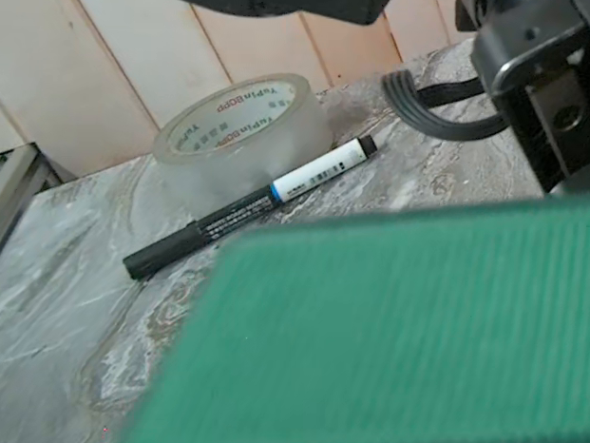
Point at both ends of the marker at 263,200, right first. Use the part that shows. 374,142 and 127,271
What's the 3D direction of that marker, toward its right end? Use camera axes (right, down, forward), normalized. x=0.88, y=-0.47, z=-0.08
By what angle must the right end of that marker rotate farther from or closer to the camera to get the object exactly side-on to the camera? turn it 6° farther from the camera
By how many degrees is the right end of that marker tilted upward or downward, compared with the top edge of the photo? 28° up
